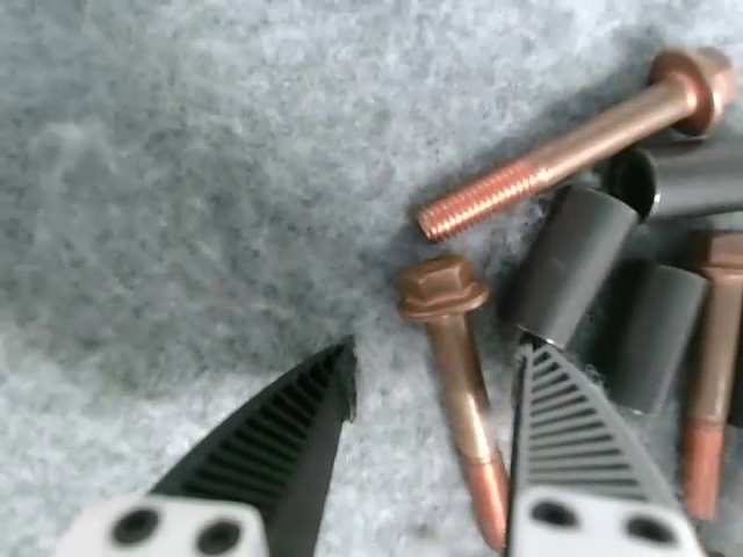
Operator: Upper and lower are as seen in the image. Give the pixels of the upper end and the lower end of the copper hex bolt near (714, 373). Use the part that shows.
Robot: (730, 233) and (694, 517)
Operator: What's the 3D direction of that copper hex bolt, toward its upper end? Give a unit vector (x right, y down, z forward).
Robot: [-0.01, -0.98, -0.18]
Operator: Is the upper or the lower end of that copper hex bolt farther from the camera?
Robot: lower
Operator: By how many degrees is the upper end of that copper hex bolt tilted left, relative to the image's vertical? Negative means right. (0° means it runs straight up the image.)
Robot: -7
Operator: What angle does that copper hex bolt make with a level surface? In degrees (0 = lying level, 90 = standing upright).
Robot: 6°
